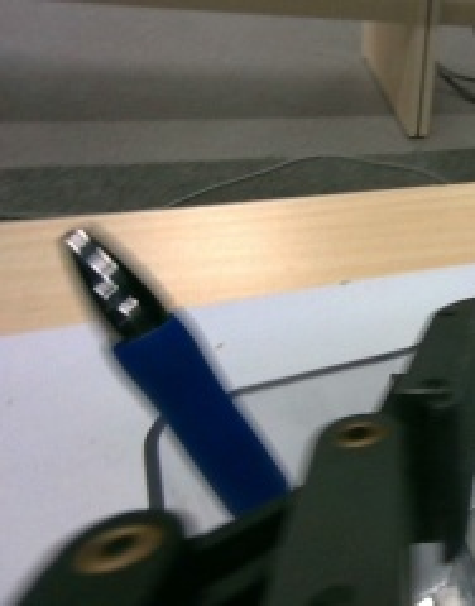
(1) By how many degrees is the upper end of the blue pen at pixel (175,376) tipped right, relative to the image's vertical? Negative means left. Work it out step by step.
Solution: Ends: upper (75,229); lower (265,507)
Result: -34
